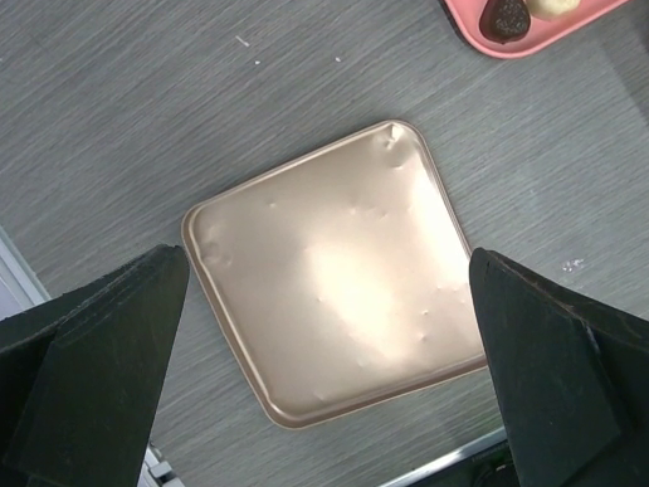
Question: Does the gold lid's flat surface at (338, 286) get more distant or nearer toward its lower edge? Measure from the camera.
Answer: more distant

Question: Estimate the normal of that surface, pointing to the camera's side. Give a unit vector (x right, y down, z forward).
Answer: (-0.15, 0.26, -0.95)

